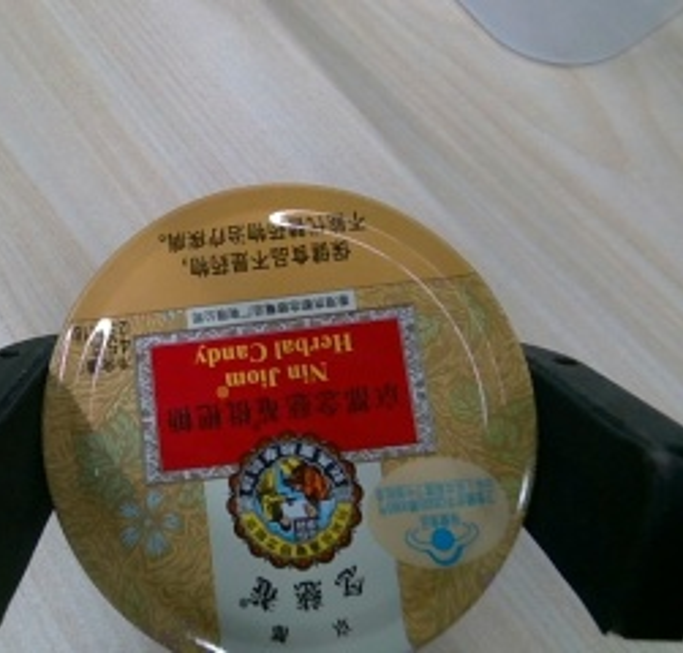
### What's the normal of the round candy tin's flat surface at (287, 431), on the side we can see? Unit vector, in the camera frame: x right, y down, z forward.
(0.16, -0.12, -0.98)

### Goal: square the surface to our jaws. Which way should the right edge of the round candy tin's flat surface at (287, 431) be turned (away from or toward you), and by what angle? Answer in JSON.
{"turn": "away", "degrees": 3}

